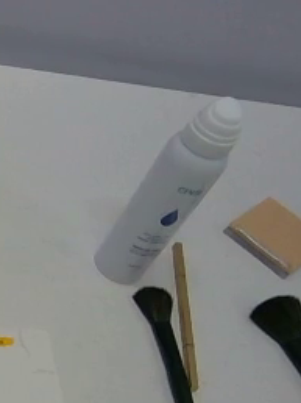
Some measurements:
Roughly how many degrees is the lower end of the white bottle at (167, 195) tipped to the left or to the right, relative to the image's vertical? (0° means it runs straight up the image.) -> 34 degrees to the left
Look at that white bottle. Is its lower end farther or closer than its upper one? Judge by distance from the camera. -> farther
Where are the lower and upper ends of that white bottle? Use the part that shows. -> (111, 279) and (233, 98)
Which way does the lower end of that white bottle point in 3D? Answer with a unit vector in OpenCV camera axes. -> x=-0.42, y=0.72, z=0.55
